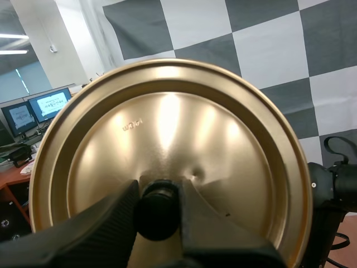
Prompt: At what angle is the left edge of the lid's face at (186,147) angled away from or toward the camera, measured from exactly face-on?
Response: 1 degree away

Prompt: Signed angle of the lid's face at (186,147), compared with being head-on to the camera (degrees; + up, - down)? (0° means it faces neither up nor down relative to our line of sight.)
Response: 0

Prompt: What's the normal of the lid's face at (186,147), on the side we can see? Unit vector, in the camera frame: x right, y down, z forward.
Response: x=-0.05, y=-0.05, z=-1.00

